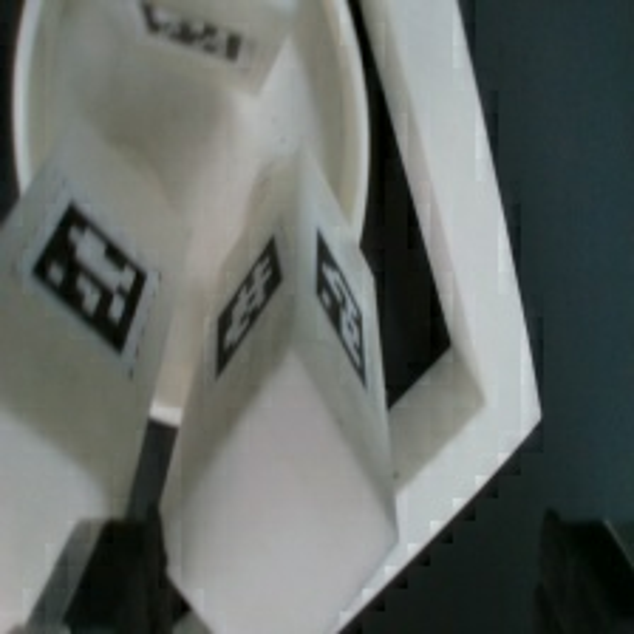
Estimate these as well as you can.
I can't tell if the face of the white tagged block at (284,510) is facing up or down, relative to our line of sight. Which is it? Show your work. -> Normal (right, down, forward): x=0.17, y=0.37, z=-0.91
Result: down
